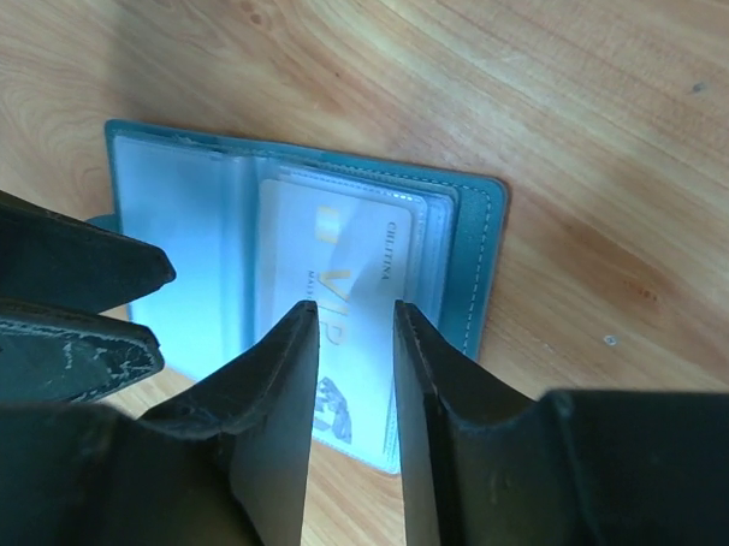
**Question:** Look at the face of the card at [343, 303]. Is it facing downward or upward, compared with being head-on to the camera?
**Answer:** Down

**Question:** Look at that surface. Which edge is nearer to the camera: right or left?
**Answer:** Right

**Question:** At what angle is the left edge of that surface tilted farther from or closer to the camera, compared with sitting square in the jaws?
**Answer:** 27° farther

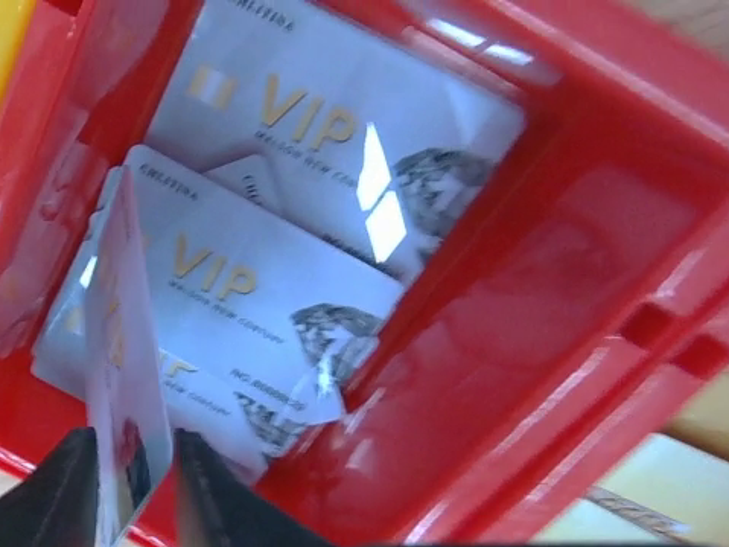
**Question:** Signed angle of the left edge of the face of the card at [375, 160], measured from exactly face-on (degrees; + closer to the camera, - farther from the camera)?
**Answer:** 9

